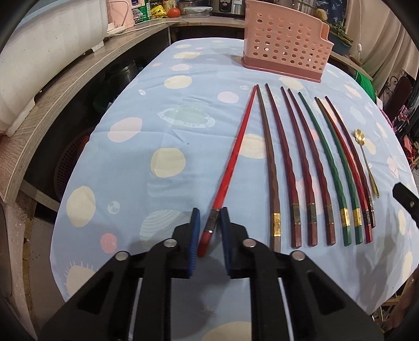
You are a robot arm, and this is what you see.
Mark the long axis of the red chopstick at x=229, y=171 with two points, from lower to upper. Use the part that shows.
x=198, y=256 and x=255, y=85

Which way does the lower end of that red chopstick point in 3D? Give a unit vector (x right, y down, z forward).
[-0.33, 0.82, -0.46]

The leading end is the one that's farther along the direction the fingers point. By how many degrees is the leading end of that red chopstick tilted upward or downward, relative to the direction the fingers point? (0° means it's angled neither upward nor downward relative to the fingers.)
Up by 45 degrees

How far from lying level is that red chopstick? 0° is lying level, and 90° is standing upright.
0 degrees

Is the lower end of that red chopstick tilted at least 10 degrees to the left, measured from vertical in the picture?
Yes

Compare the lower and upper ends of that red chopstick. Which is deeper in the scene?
Upper

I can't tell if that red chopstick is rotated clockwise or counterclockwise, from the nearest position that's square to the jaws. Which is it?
CW

